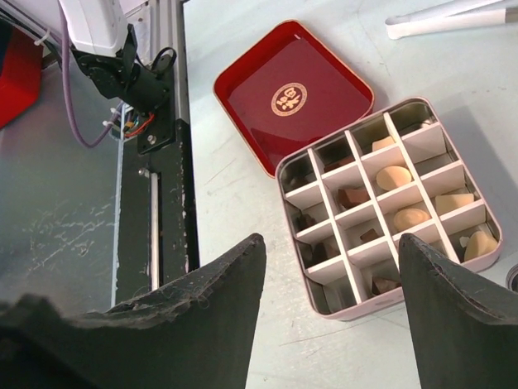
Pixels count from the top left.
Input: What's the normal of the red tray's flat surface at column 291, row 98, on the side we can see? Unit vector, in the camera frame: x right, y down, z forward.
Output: (-0.52, -0.38, -0.77)
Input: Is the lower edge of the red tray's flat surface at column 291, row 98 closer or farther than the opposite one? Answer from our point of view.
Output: Closer.
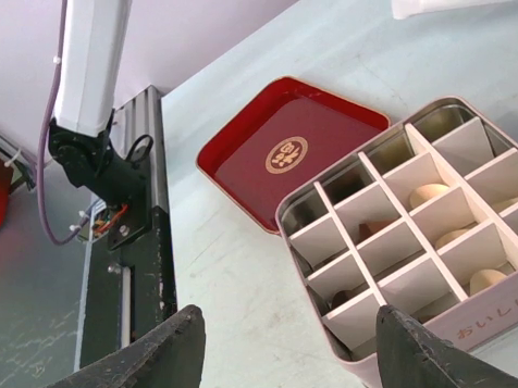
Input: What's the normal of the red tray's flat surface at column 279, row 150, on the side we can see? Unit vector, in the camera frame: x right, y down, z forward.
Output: (-0.54, -0.61, -0.58)
